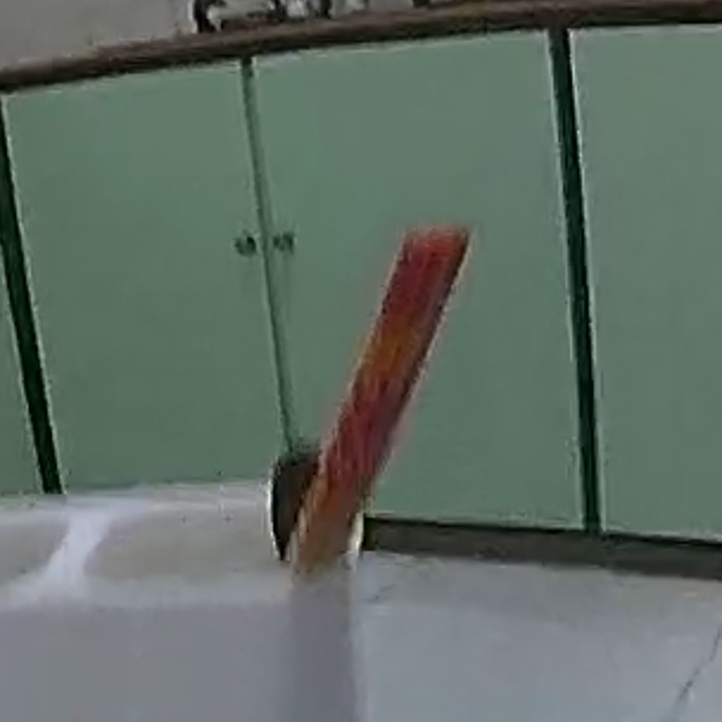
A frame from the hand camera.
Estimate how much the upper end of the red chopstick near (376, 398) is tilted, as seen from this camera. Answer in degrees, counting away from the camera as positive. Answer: -34
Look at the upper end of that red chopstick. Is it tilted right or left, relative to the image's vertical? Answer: Right
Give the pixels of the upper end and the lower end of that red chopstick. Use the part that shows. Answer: (447, 220) and (305, 575)
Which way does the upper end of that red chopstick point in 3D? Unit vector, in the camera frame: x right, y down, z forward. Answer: (0.31, -0.79, -0.53)
